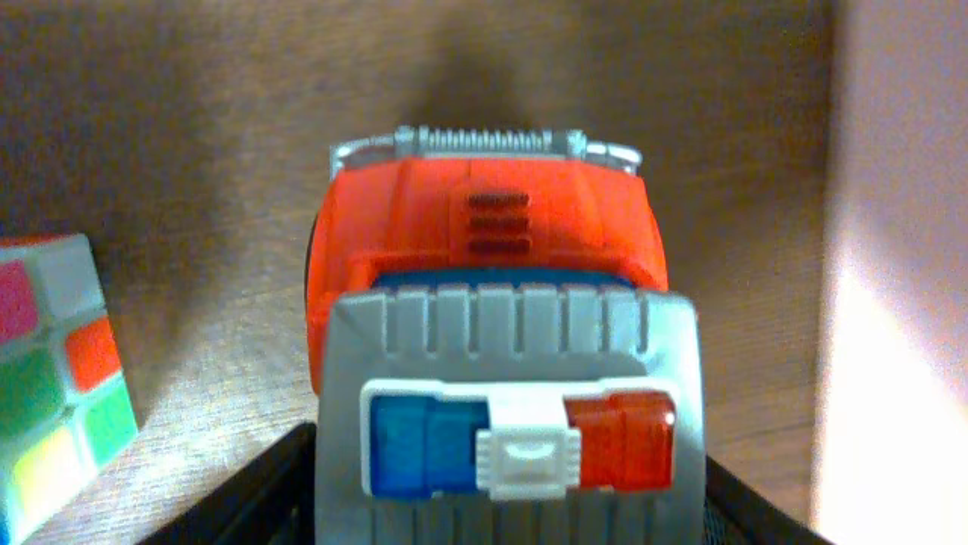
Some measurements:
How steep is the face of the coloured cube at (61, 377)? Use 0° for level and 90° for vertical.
88 degrees
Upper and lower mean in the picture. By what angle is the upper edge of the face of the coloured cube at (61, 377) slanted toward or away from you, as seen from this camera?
away from me by 2 degrees
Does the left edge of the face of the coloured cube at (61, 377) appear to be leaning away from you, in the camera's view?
no
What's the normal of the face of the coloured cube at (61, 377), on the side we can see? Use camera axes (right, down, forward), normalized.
(1.00, -0.07, 0.06)
